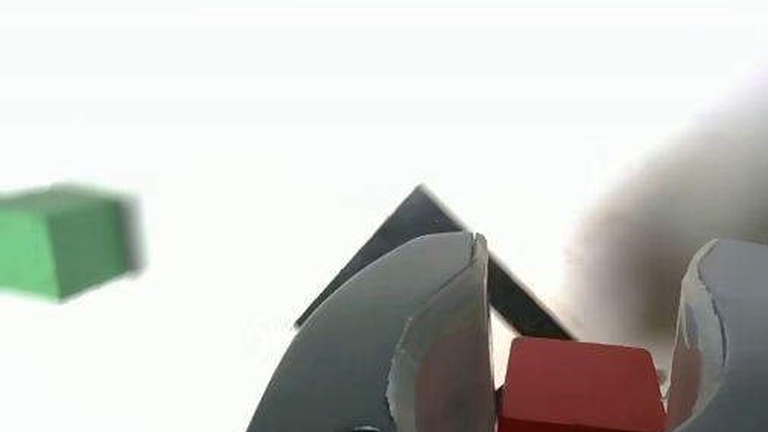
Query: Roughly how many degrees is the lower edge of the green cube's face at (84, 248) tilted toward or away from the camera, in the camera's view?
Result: 10 degrees away from the camera
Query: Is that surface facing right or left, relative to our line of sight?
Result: right
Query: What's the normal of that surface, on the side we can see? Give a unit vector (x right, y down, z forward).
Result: x=0.91, y=0.12, z=-0.39
